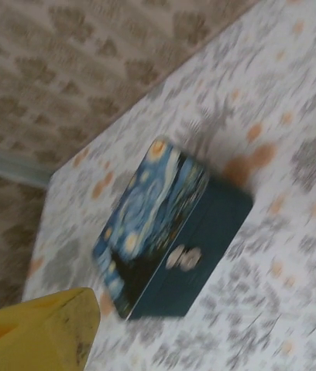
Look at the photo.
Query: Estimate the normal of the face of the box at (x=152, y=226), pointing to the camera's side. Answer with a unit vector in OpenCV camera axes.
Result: (-0.79, -0.31, -0.52)
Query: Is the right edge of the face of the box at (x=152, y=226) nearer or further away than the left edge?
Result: Nearer.
